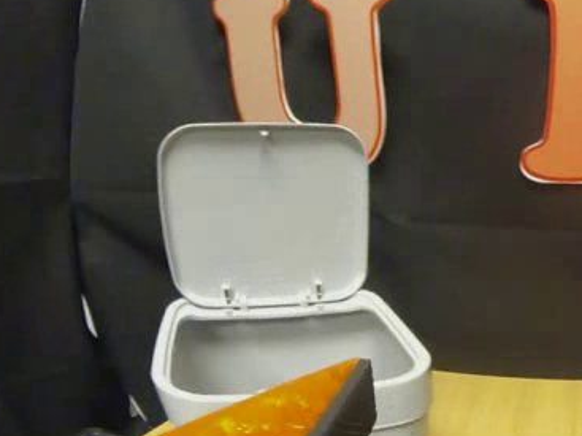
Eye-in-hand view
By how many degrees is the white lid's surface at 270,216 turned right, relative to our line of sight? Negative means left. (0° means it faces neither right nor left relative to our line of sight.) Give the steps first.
Normal (right, down, forward): x=0.15, y=0.35, z=-0.93
Result: 7
